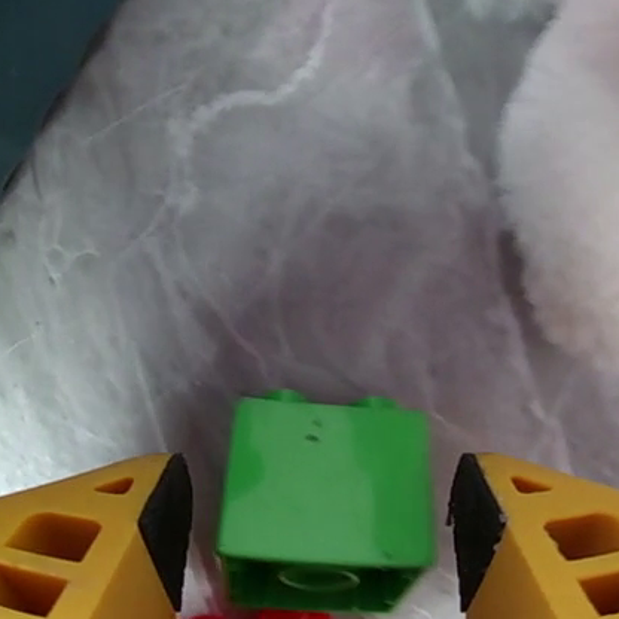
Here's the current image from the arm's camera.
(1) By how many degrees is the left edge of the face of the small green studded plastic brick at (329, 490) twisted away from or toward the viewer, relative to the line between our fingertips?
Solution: 2 degrees toward the viewer
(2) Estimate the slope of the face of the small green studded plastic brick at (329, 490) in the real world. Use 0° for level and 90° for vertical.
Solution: 37 degrees
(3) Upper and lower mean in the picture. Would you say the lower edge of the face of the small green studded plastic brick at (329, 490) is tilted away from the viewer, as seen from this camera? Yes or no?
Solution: no
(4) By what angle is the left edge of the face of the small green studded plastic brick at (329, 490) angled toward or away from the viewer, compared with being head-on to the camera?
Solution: 3 degrees toward the viewer
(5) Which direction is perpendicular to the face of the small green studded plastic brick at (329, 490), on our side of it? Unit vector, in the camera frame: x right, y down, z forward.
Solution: [0.03, -0.54, -0.84]
